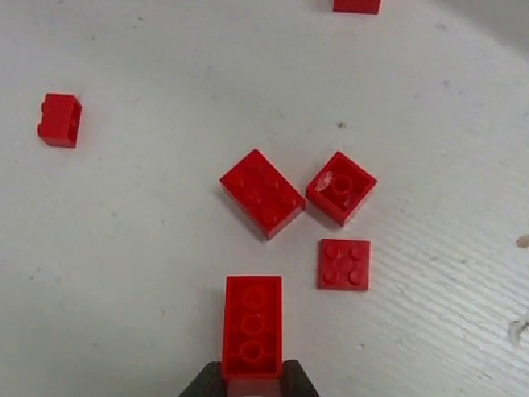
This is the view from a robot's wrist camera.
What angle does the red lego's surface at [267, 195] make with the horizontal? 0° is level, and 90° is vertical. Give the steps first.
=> Normal (right, down, forward): x=-0.13, y=-0.28, z=-0.95
Up: x=-0.07, y=-0.31, z=-0.95
Result: 3°
